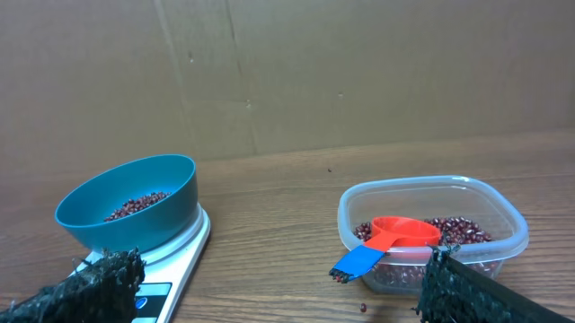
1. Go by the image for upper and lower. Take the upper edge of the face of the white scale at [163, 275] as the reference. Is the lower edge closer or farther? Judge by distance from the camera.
closer
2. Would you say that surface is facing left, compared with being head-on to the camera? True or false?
true
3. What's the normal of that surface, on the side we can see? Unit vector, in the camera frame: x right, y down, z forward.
x=-0.09, y=-0.86, z=-0.50
